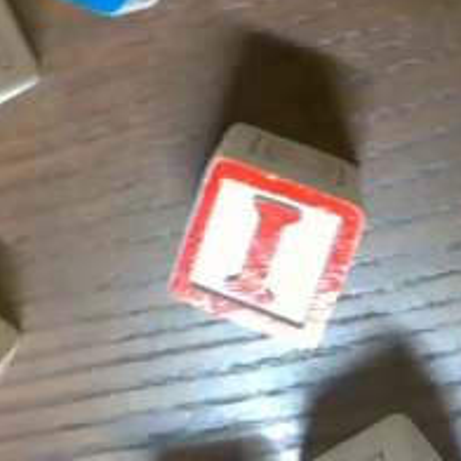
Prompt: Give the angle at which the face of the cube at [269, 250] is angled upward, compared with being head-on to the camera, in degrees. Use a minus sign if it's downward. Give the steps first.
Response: Normal (right, down, forward): [-0.13, 0.33, -0.93]
Result: -21

